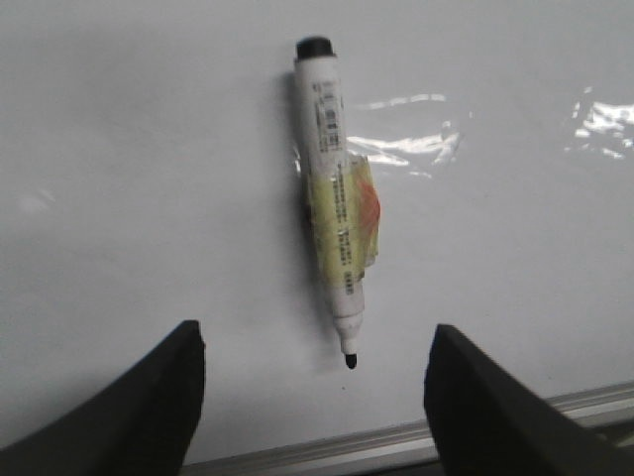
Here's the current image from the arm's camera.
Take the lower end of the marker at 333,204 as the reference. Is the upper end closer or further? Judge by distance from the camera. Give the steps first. Ends: upper 312,37; lower 354,368
Axis, lower to upper (right, down, forward): [-0.13, -0.94, -0.32]
Result: Closer
